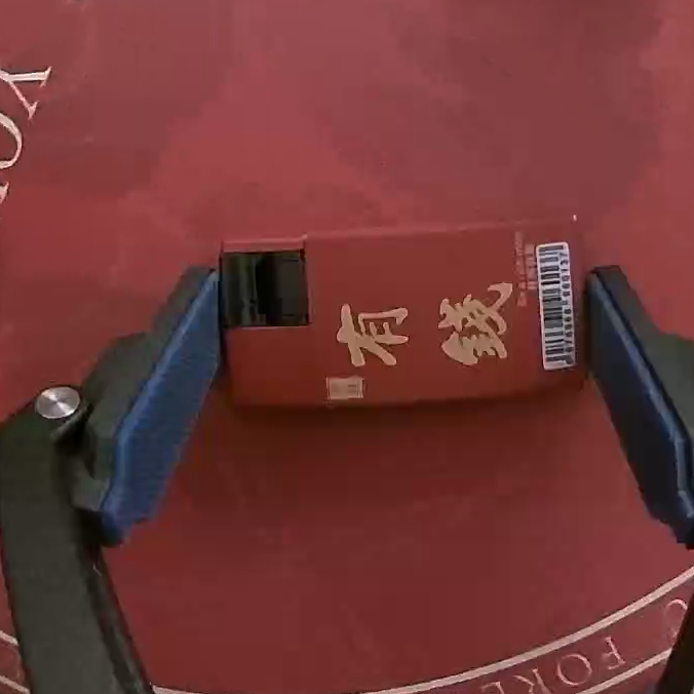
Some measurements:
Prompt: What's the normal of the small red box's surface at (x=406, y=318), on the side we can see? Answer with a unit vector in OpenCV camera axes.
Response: x=-0.10, y=0.12, z=-0.99

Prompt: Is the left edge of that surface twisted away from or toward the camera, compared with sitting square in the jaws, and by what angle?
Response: Away by 1 degree

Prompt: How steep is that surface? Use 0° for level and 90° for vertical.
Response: 4 degrees

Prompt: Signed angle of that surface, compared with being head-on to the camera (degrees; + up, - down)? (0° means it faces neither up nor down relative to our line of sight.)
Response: -5

